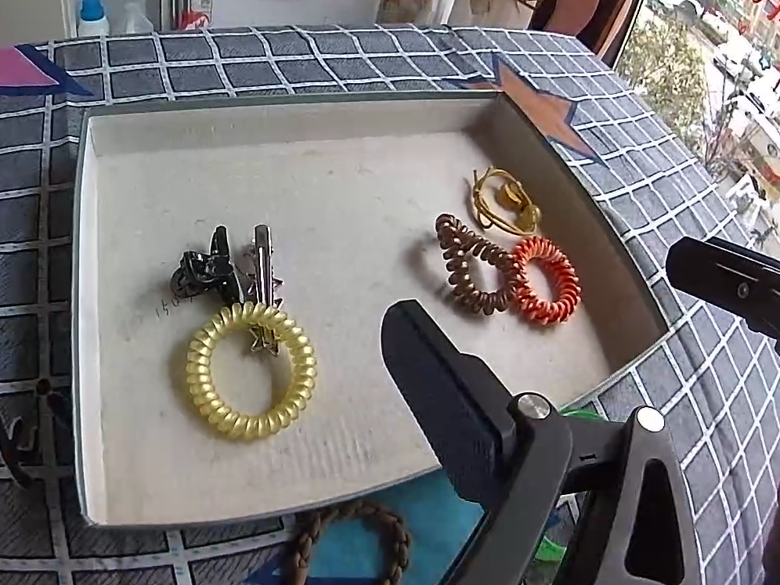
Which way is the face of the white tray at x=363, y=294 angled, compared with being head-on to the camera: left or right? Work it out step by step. Normal (right, down, forward): [0.33, -0.53, -0.78]
Result: right
